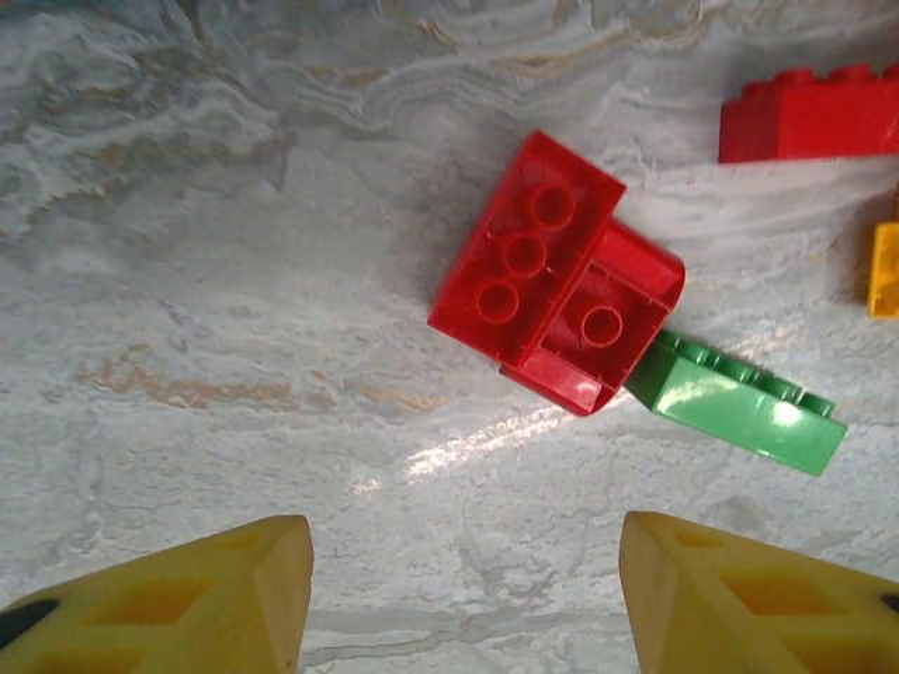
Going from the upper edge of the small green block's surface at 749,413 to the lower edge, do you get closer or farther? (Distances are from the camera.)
Farther.

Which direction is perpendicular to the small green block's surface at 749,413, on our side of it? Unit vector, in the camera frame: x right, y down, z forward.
(0.05, 0.24, -0.97)

